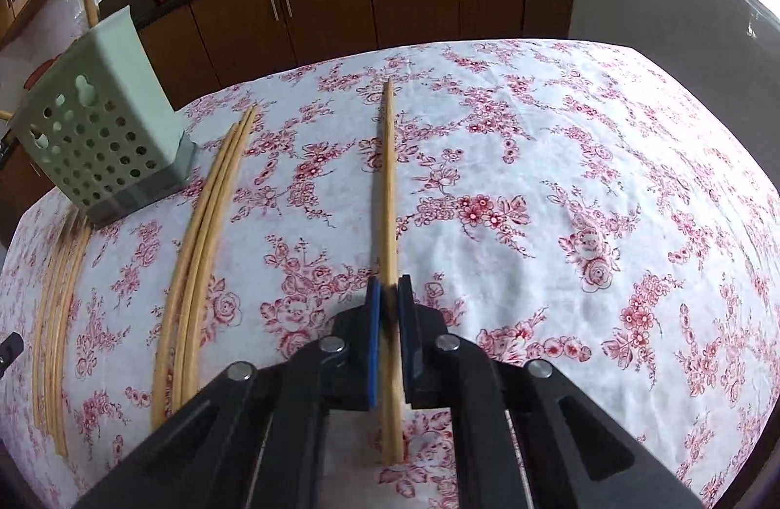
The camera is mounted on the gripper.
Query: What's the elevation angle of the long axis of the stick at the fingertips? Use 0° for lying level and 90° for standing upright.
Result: 0 deg
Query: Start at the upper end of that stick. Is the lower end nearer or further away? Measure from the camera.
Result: nearer
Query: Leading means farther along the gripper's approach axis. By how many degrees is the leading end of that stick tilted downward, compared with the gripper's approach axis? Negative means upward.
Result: -38
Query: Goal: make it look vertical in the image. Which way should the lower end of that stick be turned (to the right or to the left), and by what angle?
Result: turn it left by 1 deg
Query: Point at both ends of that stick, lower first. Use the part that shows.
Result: (391, 465) and (387, 81)
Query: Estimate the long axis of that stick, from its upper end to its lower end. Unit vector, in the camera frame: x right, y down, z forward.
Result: x=0.01, y=0.87, z=-0.50
